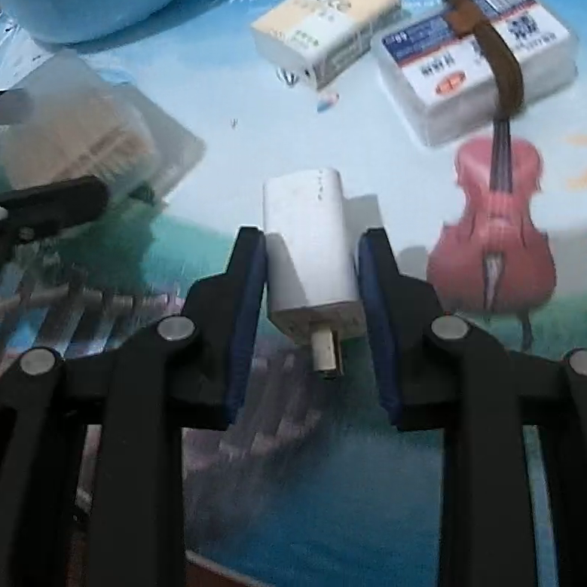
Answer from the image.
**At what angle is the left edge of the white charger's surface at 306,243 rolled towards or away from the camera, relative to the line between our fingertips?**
13 degrees away.

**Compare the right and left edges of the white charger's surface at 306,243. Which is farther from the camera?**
Left.

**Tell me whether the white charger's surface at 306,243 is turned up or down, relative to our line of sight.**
Up.

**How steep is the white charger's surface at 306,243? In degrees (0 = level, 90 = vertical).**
1 degree.

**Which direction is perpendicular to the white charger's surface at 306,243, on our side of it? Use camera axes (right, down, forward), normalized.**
(-0.25, -0.32, -0.91)

